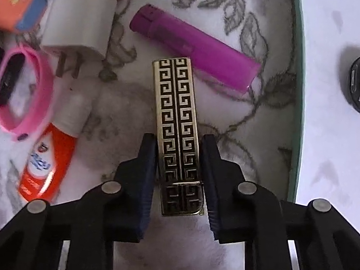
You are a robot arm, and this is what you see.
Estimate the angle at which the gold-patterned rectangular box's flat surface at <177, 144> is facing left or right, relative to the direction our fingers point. 2 degrees left
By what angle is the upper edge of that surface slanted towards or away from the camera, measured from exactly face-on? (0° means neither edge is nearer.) 9 degrees away
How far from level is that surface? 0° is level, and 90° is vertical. 11 degrees
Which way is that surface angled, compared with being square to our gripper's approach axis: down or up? Up
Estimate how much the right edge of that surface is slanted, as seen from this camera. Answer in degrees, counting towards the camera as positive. 1
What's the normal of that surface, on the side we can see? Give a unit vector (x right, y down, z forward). x=-0.01, y=-0.19, z=-0.98
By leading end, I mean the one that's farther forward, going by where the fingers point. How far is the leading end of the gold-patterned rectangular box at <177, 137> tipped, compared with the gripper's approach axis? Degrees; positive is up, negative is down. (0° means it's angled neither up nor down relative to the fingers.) 52
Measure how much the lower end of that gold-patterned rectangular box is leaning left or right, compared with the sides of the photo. 5 degrees right
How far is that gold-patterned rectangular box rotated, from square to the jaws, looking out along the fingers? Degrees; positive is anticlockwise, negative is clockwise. 6
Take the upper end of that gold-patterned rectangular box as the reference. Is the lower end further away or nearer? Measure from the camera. Nearer
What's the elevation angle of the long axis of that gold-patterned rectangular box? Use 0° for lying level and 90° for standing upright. 6 degrees
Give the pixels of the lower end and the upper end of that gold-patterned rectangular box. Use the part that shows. <184, 215> and <170, 58>
